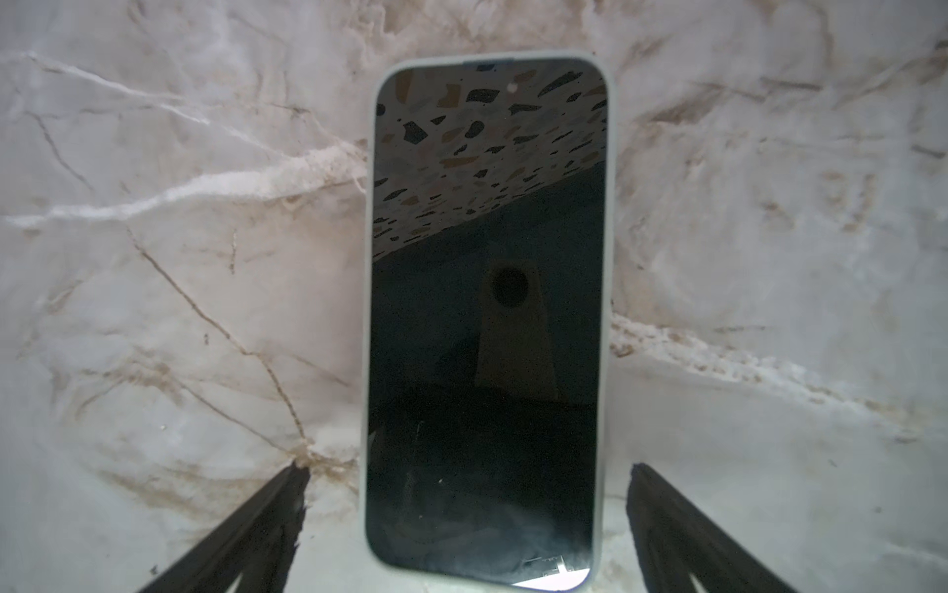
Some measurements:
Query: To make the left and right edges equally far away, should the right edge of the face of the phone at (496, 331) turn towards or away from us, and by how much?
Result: Turn it 2° away from us
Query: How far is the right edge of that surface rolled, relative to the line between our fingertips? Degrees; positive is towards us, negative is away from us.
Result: 7
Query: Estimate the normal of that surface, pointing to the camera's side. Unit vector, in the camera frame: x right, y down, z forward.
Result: [-0.09, 0.00, -1.00]
